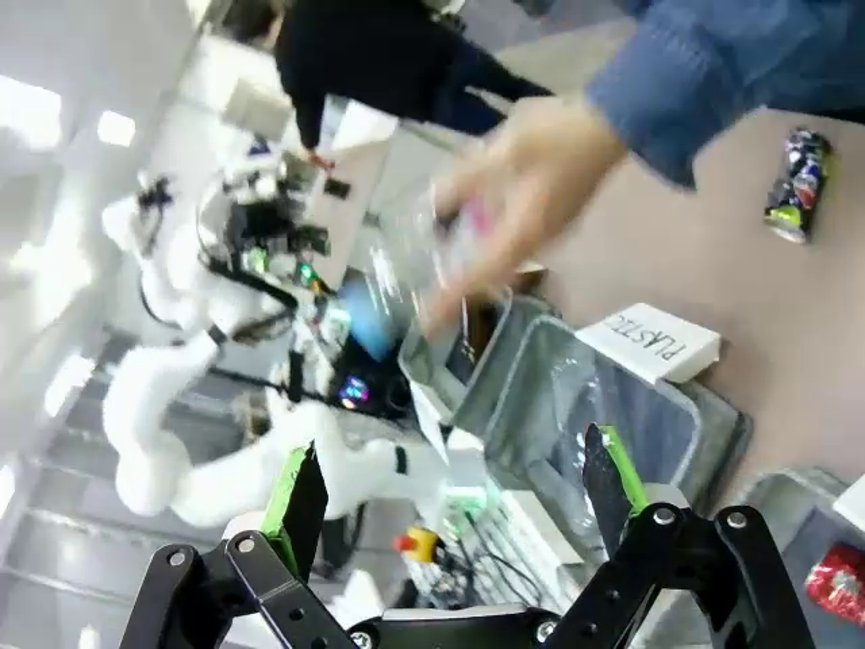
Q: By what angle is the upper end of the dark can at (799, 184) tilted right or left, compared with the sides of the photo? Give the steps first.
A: Ends: upper (812, 130); lower (782, 237)
Result: Right by 16 degrees
